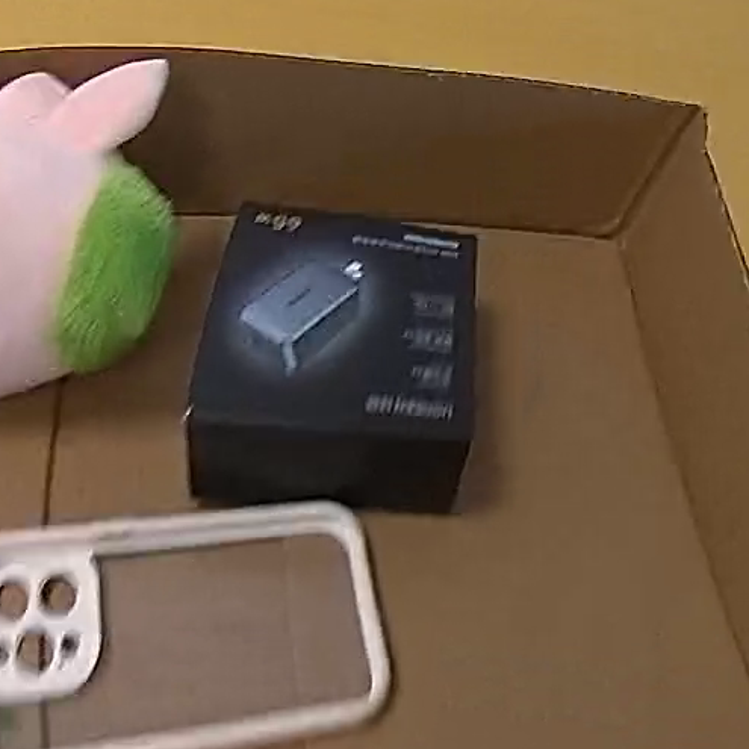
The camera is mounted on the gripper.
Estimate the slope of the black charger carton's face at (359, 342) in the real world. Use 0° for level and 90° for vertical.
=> 2°
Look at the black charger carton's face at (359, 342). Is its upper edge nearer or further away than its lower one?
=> Further away
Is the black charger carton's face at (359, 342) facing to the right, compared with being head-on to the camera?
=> Yes
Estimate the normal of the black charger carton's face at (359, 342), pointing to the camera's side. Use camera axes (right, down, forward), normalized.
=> (0.15, -0.63, -0.76)
